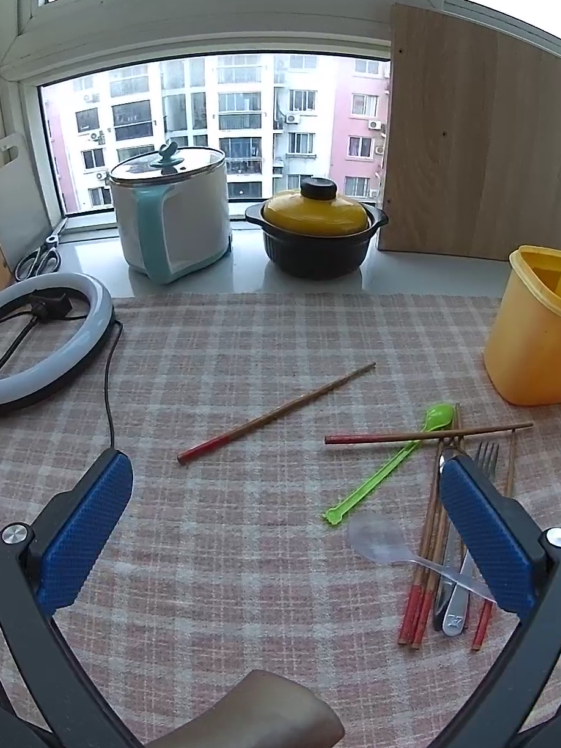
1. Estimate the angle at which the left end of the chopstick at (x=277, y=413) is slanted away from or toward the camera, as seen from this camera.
toward by 21 deg
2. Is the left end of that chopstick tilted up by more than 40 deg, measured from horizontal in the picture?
nope
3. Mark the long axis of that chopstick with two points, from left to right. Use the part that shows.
(x=178, y=460) and (x=375, y=363)
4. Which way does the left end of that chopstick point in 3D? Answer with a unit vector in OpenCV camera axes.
x=-0.84, y=0.38, z=-0.38
